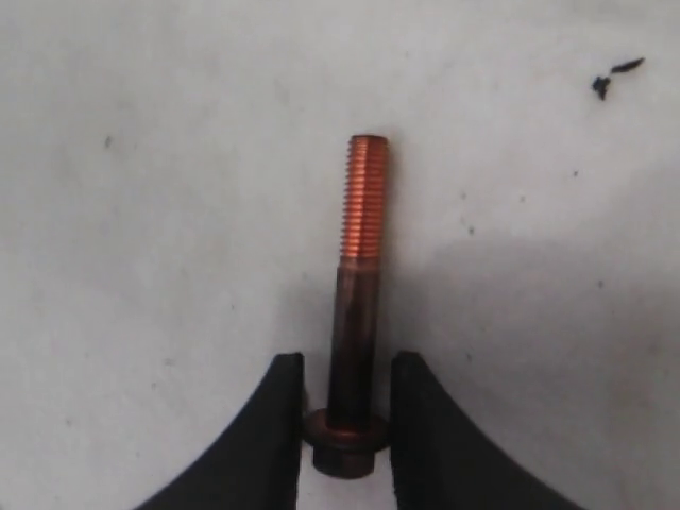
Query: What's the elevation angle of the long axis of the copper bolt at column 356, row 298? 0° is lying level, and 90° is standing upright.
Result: 4 degrees
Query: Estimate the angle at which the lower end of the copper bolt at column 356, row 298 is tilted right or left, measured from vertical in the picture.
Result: Left by 4 degrees
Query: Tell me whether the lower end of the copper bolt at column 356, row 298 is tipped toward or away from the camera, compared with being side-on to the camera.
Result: Away
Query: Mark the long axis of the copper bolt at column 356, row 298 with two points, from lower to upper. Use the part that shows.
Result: column 343, row 477 and column 369, row 135
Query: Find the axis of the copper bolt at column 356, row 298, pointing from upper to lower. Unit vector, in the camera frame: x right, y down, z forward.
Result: [-0.07, 0.99, 0.11]
